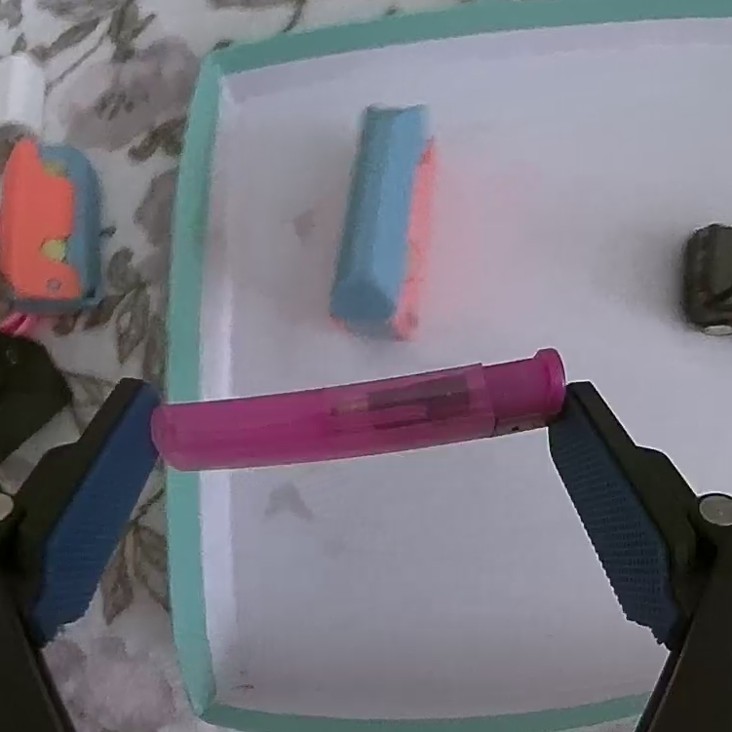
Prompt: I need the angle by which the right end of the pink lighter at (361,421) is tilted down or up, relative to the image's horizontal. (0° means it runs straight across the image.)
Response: up by 8°

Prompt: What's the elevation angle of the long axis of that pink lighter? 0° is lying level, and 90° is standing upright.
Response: 3°

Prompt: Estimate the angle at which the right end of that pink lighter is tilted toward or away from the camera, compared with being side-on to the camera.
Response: toward by 8°

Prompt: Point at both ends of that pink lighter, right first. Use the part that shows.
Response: (567,384) and (153,442)

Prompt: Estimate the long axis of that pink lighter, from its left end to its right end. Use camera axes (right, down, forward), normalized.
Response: (0.98, -0.15, -0.10)

